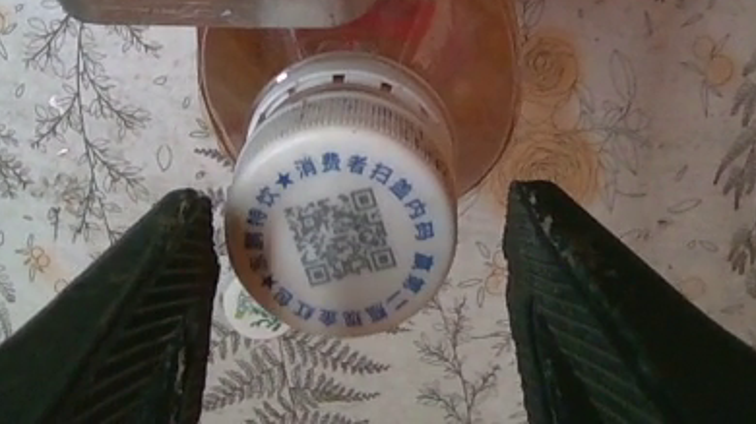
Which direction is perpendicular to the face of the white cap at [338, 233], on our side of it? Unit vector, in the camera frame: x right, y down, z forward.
[-0.02, 0.53, -0.85]
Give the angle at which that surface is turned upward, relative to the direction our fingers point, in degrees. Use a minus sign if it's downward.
13
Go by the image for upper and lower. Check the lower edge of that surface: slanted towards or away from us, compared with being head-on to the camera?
Away.
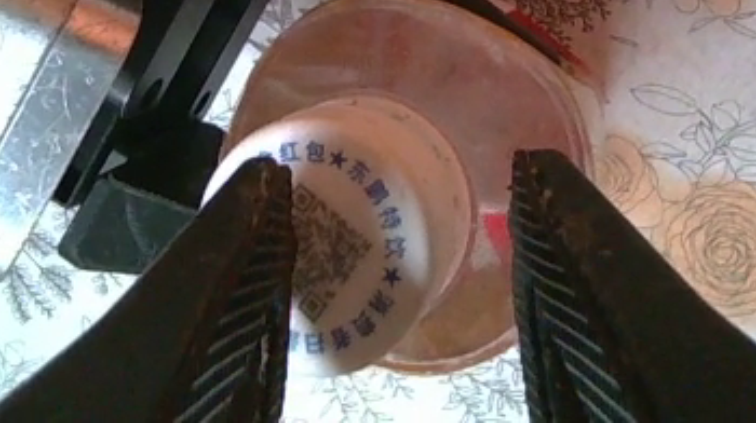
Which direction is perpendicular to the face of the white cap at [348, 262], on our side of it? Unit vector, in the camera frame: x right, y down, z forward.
[-0.26, 0.23, -0.94]
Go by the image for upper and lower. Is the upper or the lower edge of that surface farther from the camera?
Lower.
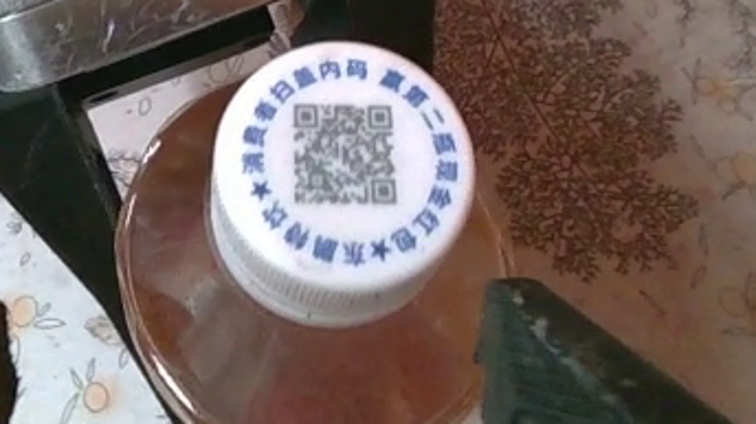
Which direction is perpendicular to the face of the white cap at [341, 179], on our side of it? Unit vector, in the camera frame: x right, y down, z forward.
[0.16, -0.21, -0.96]
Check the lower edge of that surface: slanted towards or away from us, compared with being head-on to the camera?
Towards.
